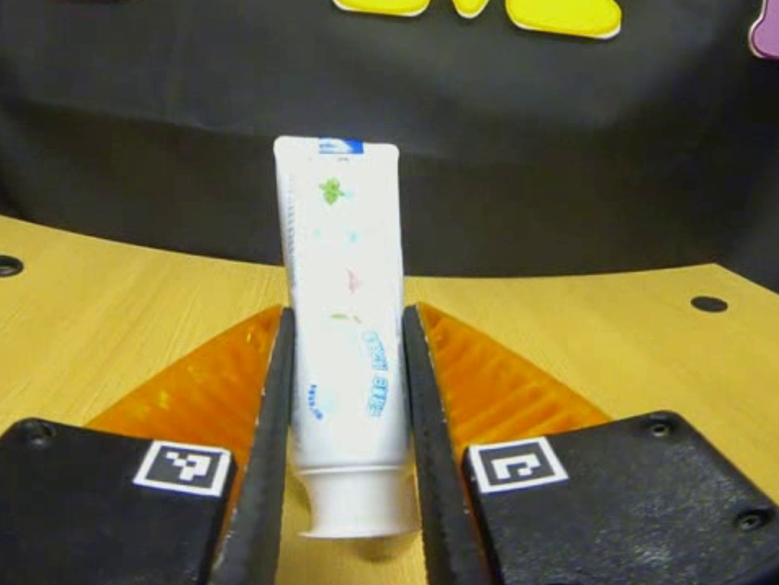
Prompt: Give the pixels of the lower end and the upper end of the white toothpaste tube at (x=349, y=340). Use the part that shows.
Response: (x=350, y=537) and (x=347, y=135)

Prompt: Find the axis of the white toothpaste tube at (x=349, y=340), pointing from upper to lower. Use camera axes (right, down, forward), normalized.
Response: x=0.04, y=0.98, z=-0.20

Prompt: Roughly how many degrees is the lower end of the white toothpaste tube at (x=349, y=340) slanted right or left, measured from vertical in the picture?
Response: 0 deg

